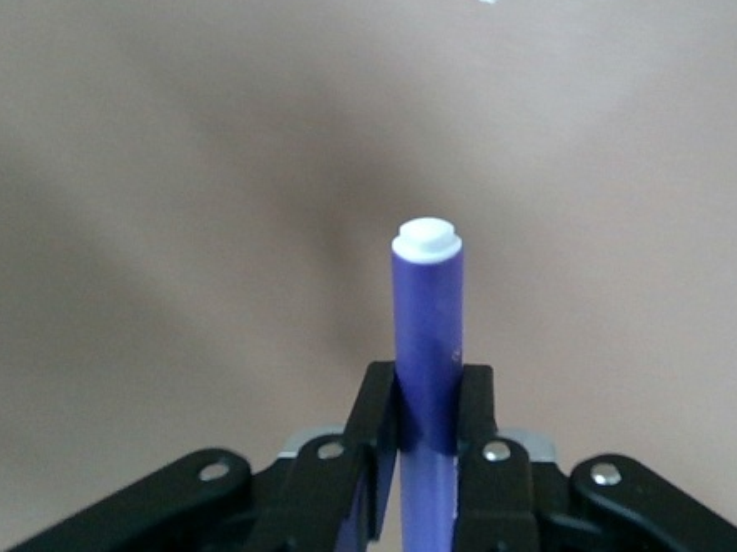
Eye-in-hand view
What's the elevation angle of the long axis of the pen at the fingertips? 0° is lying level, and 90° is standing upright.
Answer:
2 degrees
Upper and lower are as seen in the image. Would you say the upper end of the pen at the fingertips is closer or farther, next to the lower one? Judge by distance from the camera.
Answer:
closer
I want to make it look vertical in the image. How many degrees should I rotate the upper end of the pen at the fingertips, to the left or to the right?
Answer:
turn it 1 degree right
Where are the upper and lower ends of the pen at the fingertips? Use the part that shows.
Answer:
(x=426, y=217) and (x=430, y=551)
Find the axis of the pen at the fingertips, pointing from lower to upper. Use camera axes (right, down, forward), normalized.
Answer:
[-0.04, -0.90, -0.43]
